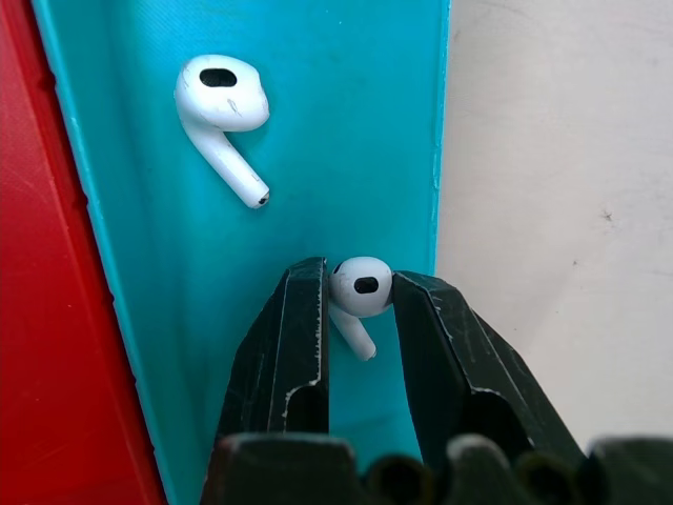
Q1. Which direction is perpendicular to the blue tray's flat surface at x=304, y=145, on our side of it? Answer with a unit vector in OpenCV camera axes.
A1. [0.31, 0.33, -0.89]

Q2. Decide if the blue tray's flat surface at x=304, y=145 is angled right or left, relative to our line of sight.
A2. Right.

